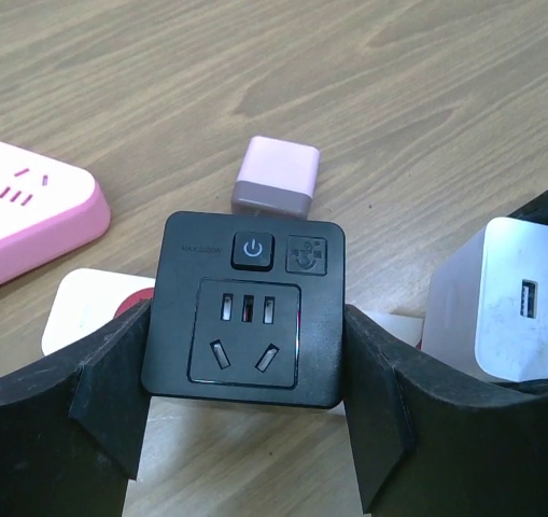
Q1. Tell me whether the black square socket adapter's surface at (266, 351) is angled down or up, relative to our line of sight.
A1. up

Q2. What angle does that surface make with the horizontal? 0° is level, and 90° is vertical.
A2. 0 degrees

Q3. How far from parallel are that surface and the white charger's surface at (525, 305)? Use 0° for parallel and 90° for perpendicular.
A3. 1 degree

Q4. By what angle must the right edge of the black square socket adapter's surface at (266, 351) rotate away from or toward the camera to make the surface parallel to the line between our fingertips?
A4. turn it toward the camera by 1 degree

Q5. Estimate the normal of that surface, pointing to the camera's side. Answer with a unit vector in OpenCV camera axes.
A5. [0.03, -0.36, -0.93]

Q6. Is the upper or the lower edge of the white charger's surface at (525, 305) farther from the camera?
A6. upper

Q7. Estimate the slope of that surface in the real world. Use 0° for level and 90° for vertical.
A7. 1 degree

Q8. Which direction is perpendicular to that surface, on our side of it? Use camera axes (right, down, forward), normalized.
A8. [0.05, -0.35, -0.93]

